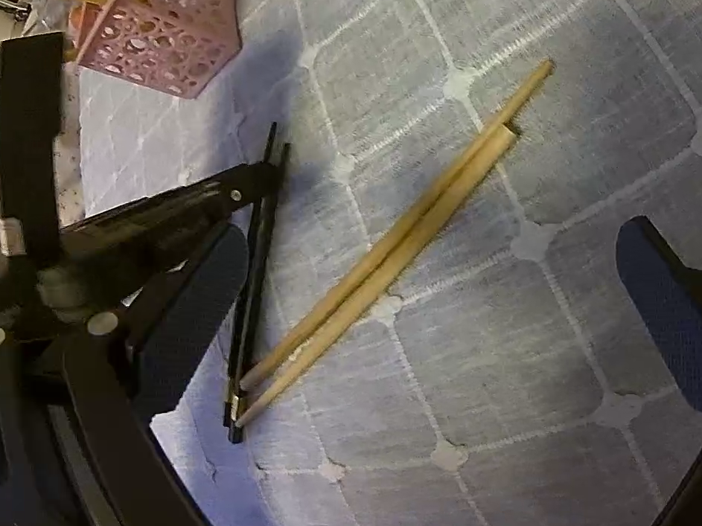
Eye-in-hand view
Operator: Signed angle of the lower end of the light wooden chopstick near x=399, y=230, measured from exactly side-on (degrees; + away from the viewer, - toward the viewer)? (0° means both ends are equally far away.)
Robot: 33
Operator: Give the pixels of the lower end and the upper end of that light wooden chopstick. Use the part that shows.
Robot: x=240, y=390 and x=551, y=60
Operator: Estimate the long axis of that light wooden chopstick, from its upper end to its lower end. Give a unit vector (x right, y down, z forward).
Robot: x=-0.57, y=0.62, z=0.53
